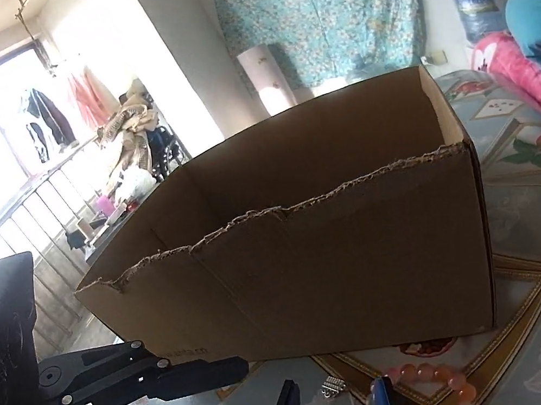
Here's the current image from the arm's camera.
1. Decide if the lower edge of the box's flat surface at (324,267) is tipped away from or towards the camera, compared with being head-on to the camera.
away from the camera
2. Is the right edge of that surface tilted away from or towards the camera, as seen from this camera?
towards the camera
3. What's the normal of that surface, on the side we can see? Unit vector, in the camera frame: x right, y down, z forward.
(-0.26, 0.55, -0.79)
